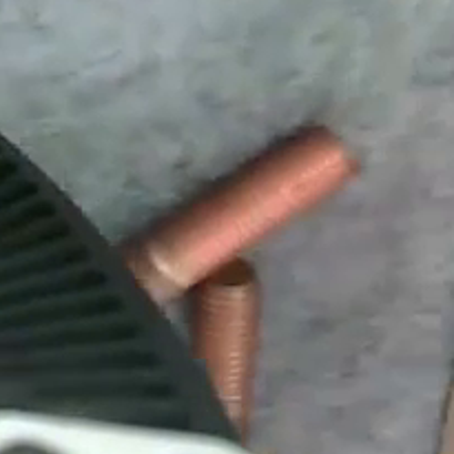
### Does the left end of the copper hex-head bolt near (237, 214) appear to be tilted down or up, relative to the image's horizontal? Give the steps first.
Ends: left (137, 281); right (341, 143)
Result: down

